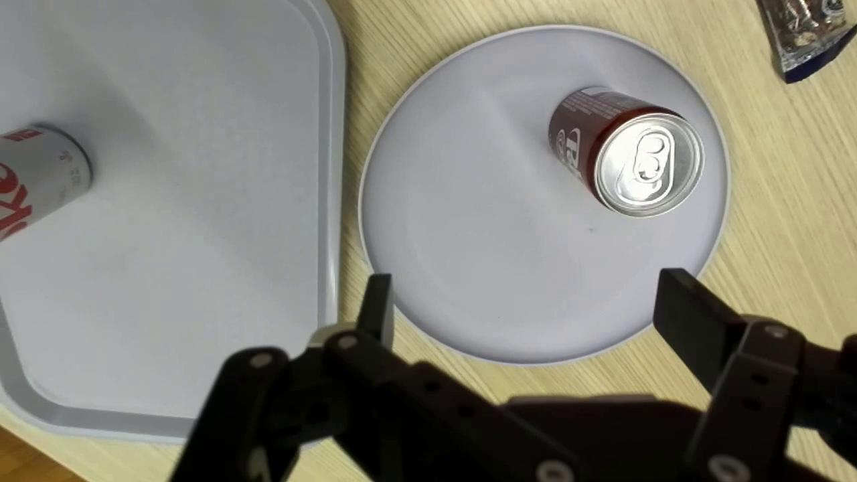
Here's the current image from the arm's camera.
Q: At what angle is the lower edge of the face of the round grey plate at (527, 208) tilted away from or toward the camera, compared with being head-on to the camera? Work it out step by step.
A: Normal (right, down, forward): [-0.03, 0.44, -0.90]
Result: away from the camera by 23 degrees
